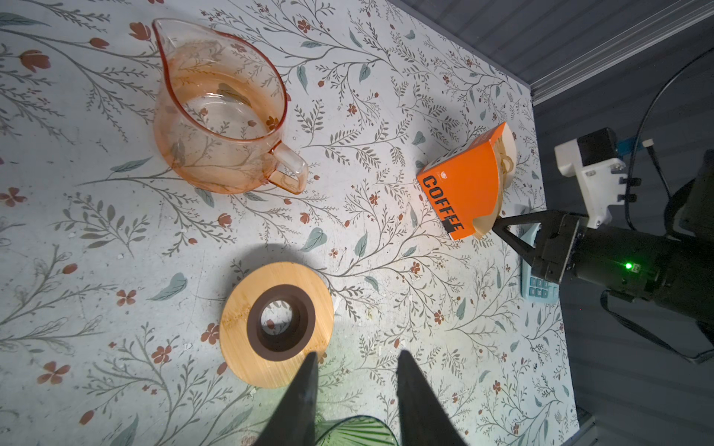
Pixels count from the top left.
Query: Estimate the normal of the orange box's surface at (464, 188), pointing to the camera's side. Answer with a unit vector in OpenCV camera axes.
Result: (-0.61, 0.55, -0.56)
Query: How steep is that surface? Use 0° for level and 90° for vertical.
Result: 85°
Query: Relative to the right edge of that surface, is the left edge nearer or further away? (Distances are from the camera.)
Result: Further away
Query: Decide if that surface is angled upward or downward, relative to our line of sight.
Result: Downward
